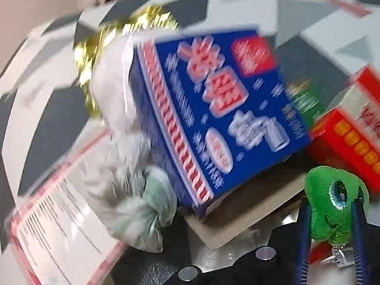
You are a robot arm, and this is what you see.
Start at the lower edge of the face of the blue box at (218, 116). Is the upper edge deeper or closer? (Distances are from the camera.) deeper
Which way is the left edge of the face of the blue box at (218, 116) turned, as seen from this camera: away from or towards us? towards us
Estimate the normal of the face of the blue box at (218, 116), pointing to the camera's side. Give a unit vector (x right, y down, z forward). [0.18, -0.27, -0.95]
